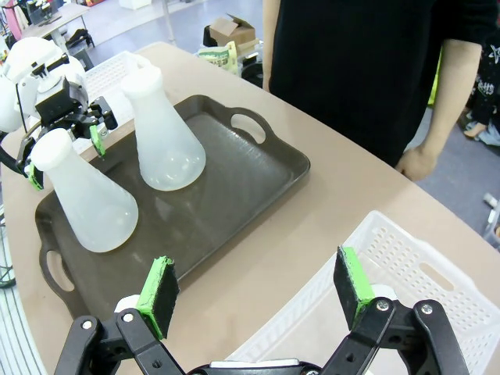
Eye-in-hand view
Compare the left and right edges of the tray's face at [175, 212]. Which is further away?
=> left
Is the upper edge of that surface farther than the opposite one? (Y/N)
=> Y
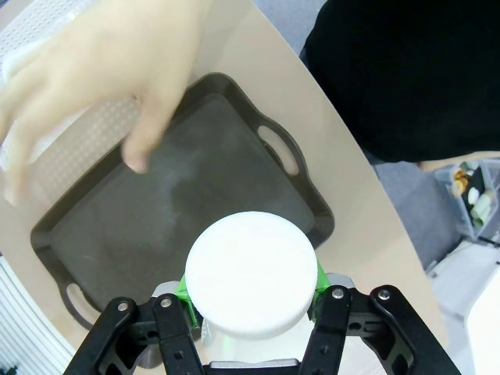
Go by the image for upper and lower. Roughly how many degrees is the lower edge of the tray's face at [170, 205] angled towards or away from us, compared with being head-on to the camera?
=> away by 7°
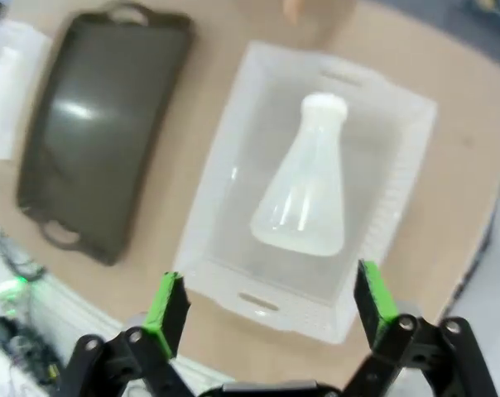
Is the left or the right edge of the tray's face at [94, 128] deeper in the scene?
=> left
